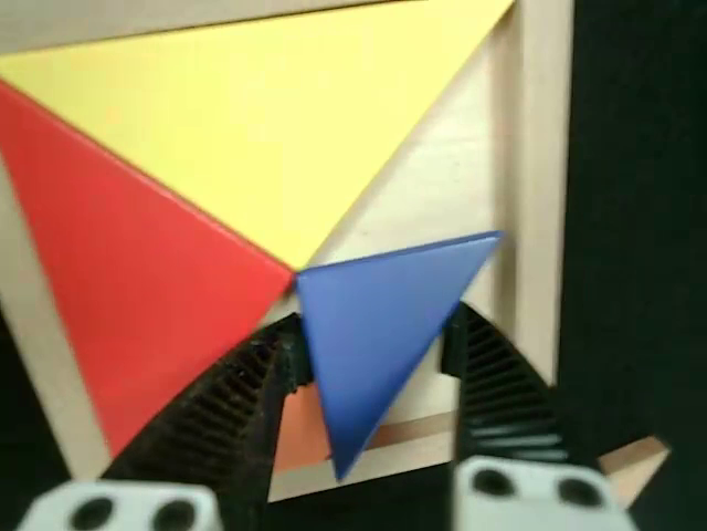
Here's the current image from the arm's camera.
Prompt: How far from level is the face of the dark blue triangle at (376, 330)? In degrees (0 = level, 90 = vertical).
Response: 2 degrees

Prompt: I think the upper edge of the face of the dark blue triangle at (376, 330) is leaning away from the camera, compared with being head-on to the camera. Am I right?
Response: No

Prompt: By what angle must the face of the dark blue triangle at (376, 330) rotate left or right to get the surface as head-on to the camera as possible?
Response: Turn it left by 14 degrees

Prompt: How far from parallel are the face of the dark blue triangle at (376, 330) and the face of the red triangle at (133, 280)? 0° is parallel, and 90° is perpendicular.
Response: 3 degrees

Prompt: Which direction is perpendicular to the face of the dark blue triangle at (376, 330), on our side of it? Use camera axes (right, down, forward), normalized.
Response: x=0.17, y=0.34, z=-0.92

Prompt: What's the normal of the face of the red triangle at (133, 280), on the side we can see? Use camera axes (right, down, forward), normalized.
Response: x=0.16, y=0.38, z=-0.91

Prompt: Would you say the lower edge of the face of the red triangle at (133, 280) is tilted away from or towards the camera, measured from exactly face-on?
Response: Away from the camera

